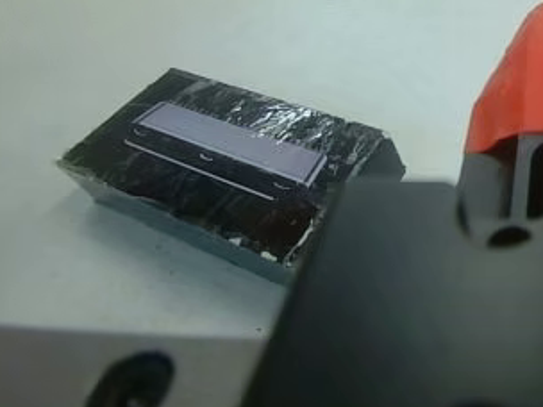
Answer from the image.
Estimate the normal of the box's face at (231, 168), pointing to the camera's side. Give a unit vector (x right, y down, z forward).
[-0.43, -0.47, -0.77]
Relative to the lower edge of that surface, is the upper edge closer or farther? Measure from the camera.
Farther.
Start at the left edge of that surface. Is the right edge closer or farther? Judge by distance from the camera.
Closer.
